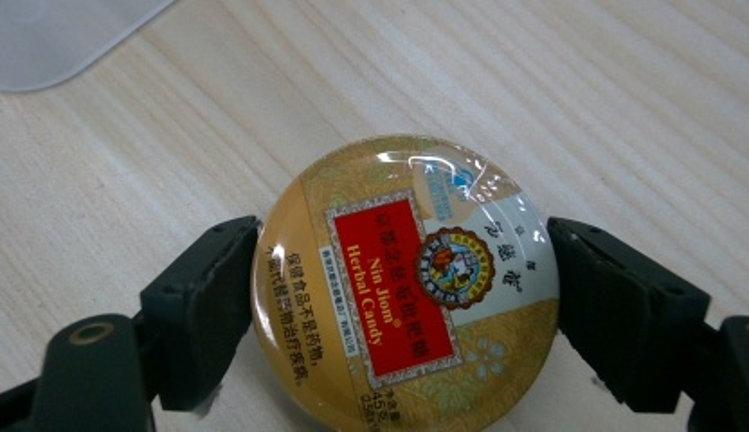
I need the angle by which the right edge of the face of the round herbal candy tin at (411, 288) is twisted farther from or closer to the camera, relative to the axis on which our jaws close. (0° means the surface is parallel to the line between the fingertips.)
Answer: 1 deg farther.
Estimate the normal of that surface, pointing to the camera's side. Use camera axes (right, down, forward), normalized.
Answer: x=0.04, y=-0.14, z=-0.99
